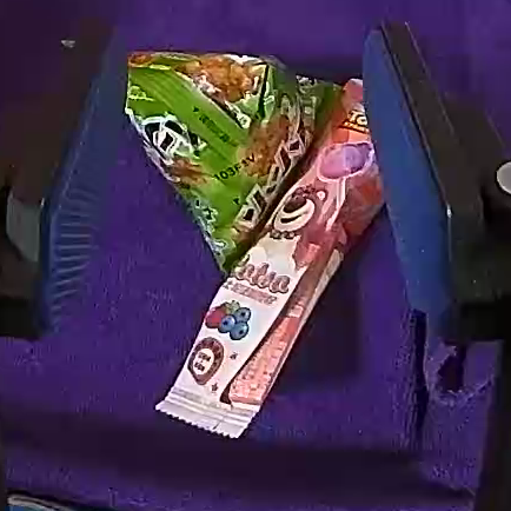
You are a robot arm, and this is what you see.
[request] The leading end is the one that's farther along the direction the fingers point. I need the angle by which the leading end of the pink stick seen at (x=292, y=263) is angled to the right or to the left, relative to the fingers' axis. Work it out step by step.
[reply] Ends: upper (x=381, y=91); lower (x=193, y=428)
Axis, lower to upper (right, down, forward): x=0.46, y=-0.85, z=0.26
Fingers: x=-0.01, y=-0.72, z=0.69
Result: 31 degrees right
